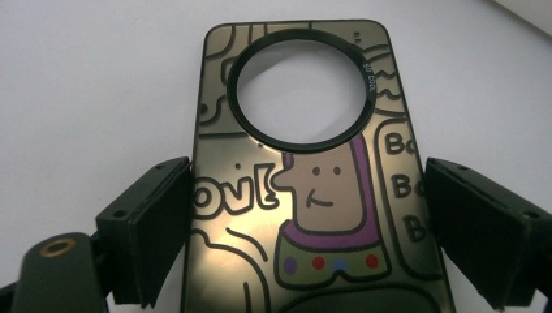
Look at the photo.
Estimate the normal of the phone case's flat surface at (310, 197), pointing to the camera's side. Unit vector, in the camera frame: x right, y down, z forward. (-0.03, -0.33, -0.94)
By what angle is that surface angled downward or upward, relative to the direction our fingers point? 37° up
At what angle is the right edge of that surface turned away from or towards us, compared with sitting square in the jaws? 2° towards
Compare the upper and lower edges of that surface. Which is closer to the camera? lower
